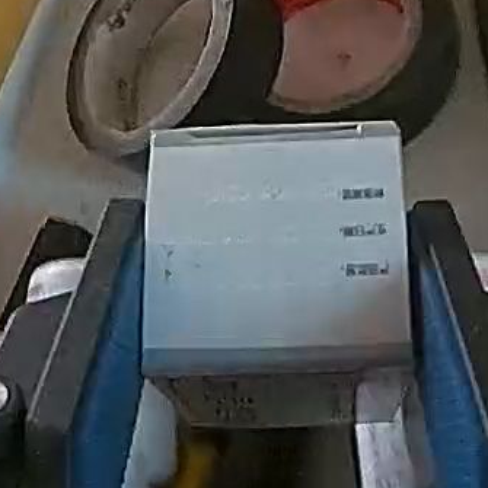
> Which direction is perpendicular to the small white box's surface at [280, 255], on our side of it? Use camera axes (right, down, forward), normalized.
x=-0.09, y=-0.26, z=-0.96
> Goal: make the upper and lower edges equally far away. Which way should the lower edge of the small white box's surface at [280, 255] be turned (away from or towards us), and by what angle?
Turn it away from us by 14 deg
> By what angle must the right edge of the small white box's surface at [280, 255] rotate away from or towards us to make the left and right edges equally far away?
Turn it away from us by 3 deg
